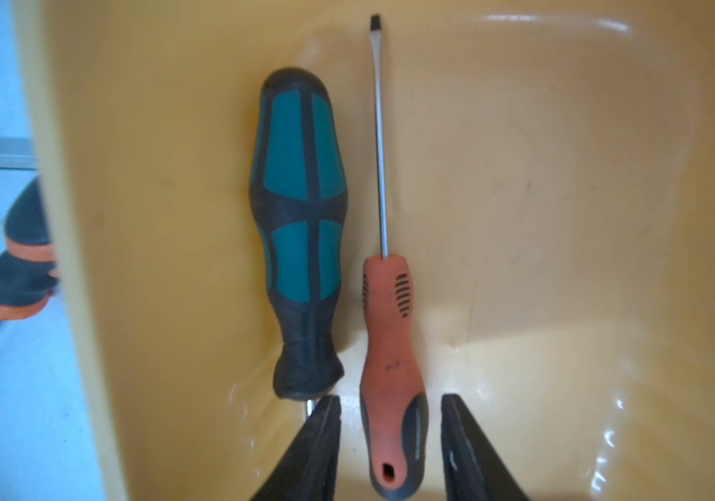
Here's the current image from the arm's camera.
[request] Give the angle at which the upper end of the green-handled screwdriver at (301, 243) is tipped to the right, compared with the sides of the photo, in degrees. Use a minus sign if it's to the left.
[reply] -3
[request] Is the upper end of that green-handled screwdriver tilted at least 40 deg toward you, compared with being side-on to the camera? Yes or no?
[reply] No
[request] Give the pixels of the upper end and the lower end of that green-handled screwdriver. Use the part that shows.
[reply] (292, 67) and (308, 413)
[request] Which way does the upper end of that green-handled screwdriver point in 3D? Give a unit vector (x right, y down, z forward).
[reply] [0.00, -0.97, -0.25]
